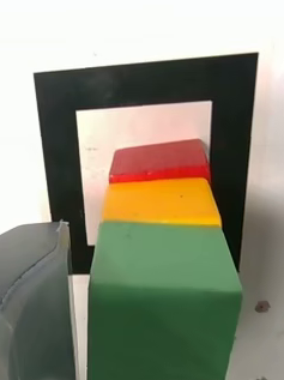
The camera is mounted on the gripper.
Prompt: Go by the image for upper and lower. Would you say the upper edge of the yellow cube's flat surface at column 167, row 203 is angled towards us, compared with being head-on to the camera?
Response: no

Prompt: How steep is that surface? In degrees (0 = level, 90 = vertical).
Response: 88 deg

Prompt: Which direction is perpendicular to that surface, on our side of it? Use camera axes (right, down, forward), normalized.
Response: x=-0.04, y=-0.93, z=-0.37

